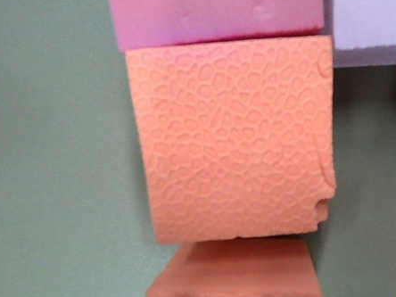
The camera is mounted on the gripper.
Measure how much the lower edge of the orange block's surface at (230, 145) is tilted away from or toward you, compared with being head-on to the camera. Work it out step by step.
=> Normal (right, down, forward): (-0.15, 0.11, -0.98)
Result: 6 deg away from me
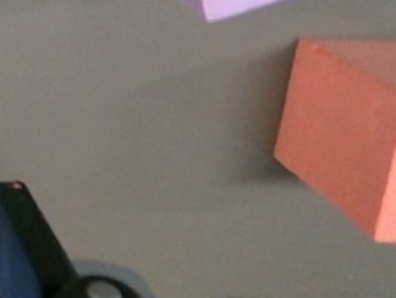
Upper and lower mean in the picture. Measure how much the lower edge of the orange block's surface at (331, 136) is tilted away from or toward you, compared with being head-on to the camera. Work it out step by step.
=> Normal (right, down, forward): (-0.86, 0.03, -0.51)
Result: 3 deg away from me
